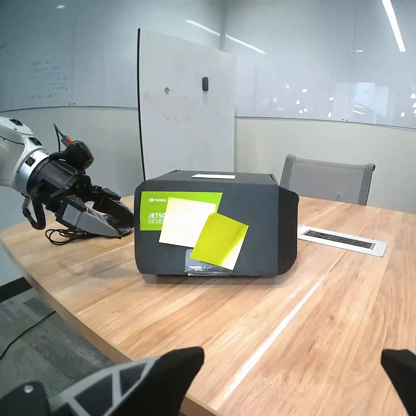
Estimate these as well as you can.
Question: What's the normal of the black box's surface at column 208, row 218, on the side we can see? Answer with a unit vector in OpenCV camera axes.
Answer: [-0.17, -0.13, -0.98]

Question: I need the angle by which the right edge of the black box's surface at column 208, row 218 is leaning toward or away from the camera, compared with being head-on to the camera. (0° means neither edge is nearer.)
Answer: 10° toward

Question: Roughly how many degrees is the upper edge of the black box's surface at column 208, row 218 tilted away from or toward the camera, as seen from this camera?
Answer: 5° away

